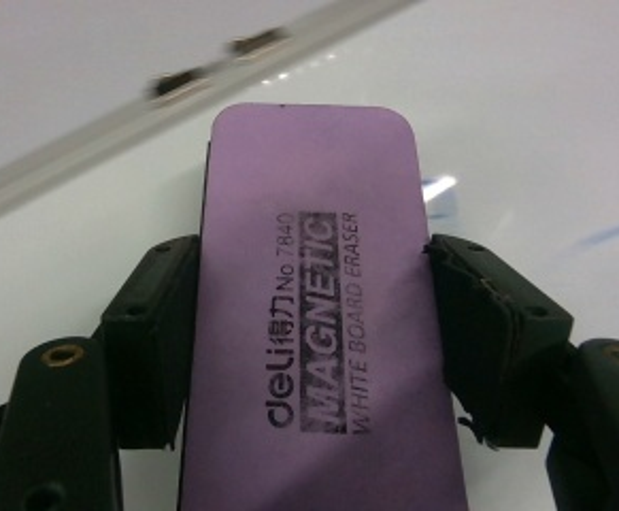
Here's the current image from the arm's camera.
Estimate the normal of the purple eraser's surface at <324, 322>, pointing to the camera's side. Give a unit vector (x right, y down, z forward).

(0.10, -0.42, -0.90)

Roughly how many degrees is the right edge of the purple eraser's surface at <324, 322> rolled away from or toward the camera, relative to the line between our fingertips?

Away by 2°.

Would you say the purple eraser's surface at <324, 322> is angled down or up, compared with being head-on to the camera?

Up.

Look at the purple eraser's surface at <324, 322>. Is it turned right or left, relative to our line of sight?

Right.

